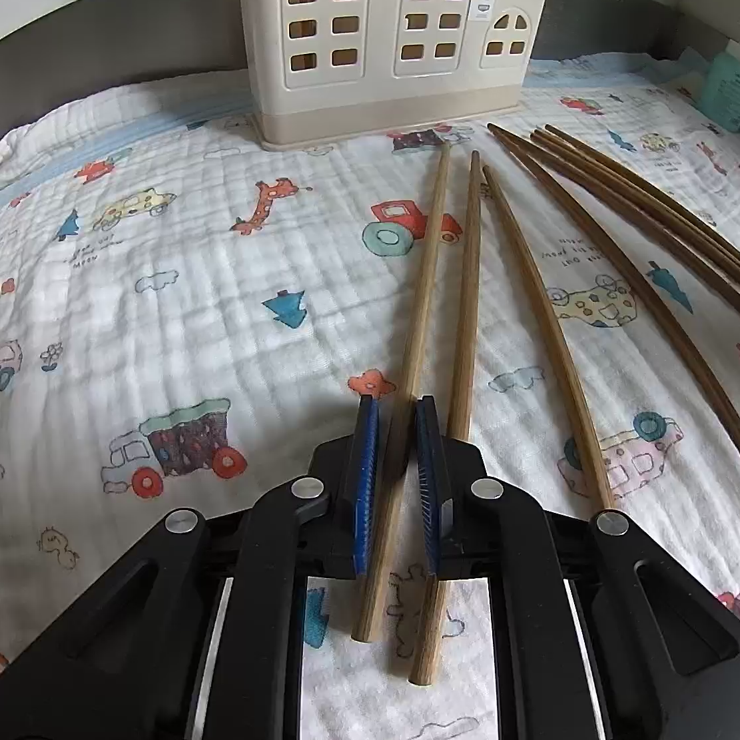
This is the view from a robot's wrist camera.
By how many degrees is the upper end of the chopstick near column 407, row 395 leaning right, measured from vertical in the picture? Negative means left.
9

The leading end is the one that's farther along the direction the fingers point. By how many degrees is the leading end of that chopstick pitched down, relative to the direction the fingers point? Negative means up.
-37

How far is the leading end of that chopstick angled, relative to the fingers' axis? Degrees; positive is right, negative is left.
12

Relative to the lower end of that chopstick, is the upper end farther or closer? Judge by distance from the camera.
farther

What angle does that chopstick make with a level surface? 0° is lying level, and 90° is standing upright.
0°

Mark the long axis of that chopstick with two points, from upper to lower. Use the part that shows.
column 445, row 143 and column 362, row 641

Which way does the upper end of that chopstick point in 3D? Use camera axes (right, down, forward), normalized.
[0.19, -0.87, 0.46]

